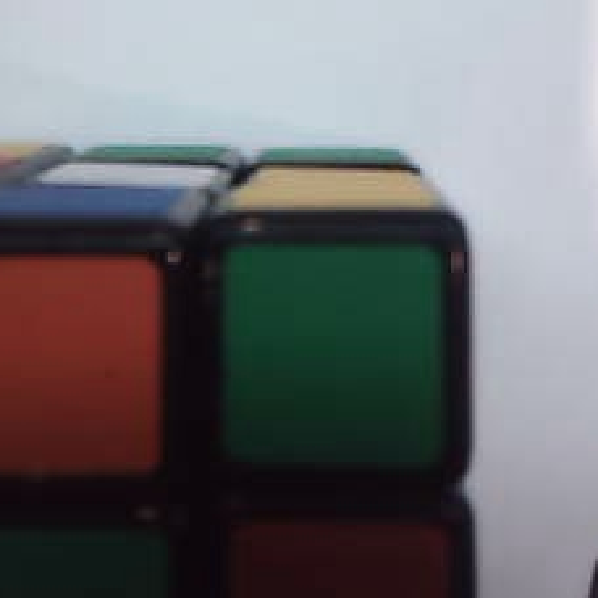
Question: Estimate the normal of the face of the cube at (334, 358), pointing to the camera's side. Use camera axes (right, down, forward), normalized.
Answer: [-0.02, 0.16, -0.99]

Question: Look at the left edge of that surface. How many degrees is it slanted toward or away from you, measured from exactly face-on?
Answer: 0°

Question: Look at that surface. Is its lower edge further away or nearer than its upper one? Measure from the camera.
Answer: Further away

